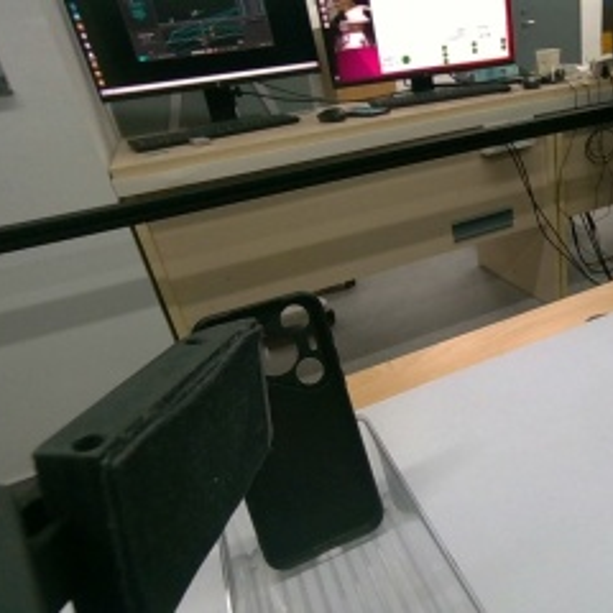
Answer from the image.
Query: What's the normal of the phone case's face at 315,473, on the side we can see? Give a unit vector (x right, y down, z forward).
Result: (0.11, 0.01, -0.99)
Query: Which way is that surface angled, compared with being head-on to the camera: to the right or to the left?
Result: Right.
